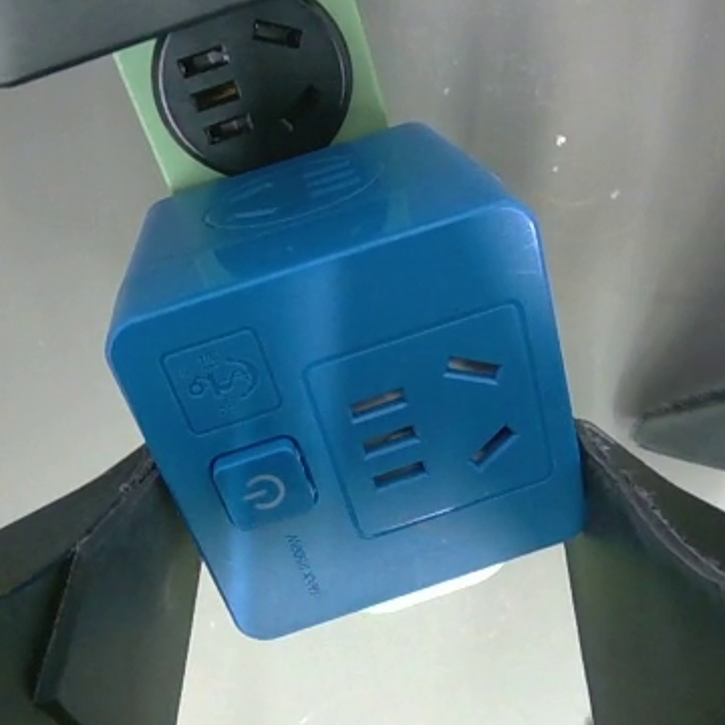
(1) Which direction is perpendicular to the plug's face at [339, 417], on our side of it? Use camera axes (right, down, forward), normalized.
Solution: [0.12, 0.40, -0.91]
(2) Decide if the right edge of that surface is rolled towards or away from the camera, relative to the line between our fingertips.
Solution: away from the camera
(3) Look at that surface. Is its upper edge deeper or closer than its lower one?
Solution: closer
